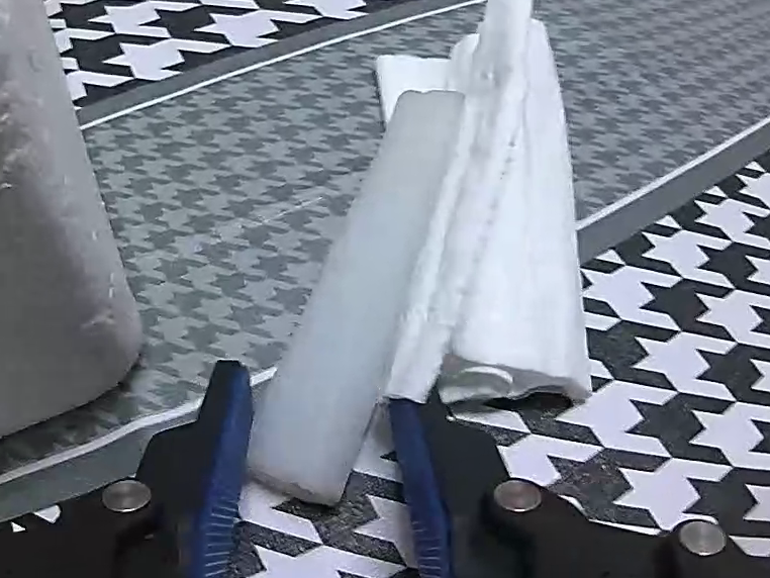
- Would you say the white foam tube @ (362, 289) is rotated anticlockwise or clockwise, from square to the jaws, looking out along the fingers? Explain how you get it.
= Ends: upper (439, 86); lower (280, 490)
Axis, lower to upper (right, down, forward): x=0.31, y=-0.84, z=0.44
Fingers: x=-0.11, y=-0.37, z=0.92
Result: clockwise
